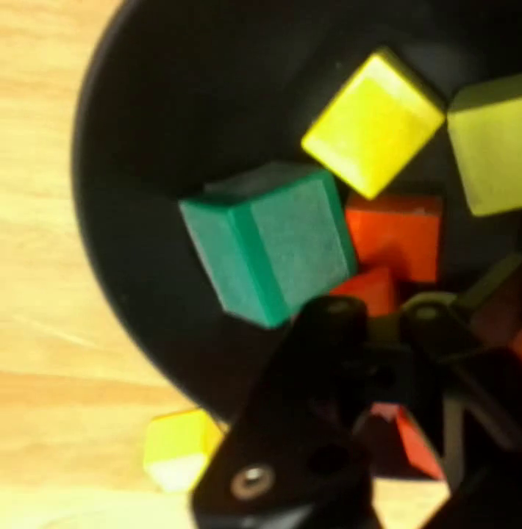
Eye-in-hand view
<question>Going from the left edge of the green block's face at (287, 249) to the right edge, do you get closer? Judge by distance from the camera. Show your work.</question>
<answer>Normal (right, down, forward): x=0.58, y=0.16, z=-0.80
Result: No</answer>
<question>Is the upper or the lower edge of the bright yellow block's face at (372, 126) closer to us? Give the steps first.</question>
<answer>Normal (right, down, forward): x=-0.25, y=0.45, z=-0.86
Result: The upper edge</answer>
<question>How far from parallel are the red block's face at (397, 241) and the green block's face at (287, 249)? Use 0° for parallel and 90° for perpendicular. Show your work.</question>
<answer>Normal (right, down, forward): x=-0.28, y=0.48, z=-0.83
Other normal: x=0.58, y=0.16, z=-0.80
Result: 55 degrees</answer>
